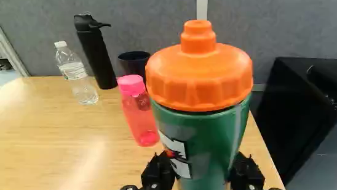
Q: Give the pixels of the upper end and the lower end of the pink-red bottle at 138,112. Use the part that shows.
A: 127,75 and 148,146
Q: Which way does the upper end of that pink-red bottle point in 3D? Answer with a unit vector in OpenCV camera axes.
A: [-0.09, -0.88, -0.47]
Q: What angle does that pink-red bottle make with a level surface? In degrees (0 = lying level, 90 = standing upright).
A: 88°
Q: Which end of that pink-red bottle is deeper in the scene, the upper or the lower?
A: Lower
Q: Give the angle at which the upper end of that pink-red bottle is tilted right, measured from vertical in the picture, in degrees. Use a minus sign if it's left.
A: -16
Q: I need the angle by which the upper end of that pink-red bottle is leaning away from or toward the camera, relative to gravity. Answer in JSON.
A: {"direction": "away", "degrees": 2}
